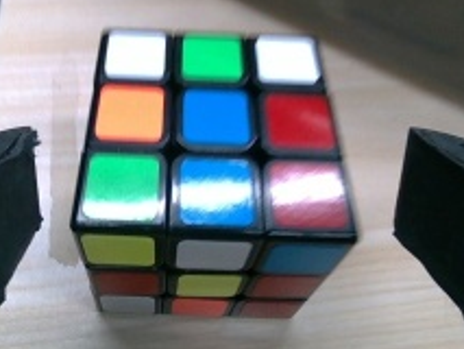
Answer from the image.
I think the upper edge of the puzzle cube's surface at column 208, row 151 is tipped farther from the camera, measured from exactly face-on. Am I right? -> yes
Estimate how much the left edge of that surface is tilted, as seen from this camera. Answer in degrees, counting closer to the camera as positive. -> 6
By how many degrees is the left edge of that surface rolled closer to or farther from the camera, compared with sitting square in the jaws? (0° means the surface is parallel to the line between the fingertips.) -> 2° closer to the camera
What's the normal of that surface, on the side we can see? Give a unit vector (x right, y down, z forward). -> [0.12, -0.50, -0.85]
